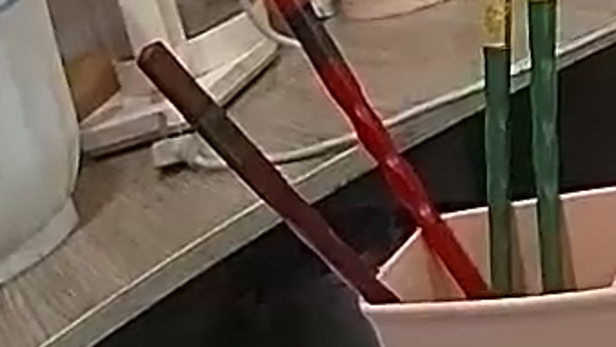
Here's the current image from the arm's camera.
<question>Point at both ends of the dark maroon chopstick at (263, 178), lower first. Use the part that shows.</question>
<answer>(388, 308) and (144, 46)</answer>
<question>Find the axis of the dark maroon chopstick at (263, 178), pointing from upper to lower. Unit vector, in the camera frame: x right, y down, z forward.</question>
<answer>[0.66, 0.68, 0.33]</answer>
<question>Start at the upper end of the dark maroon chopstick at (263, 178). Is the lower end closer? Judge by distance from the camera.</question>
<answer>Nope</answer>
